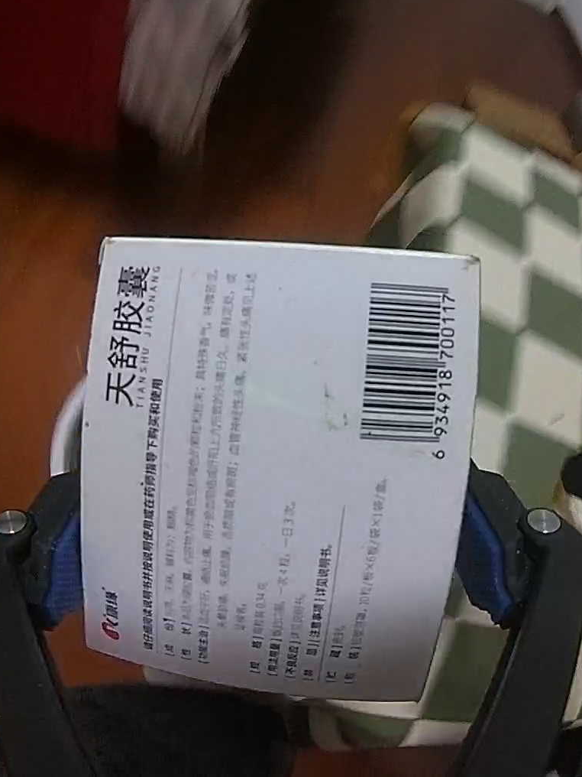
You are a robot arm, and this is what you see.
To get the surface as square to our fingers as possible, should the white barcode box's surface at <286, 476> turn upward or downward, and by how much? turn it 26 degrees downward
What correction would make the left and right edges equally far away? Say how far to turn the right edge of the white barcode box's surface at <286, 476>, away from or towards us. turn it 9 degrees away from us
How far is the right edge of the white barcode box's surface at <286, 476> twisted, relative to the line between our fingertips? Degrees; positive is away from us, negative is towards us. -11
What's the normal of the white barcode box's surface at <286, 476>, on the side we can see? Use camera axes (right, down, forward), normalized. (-0.14, -0.01, -0.99)
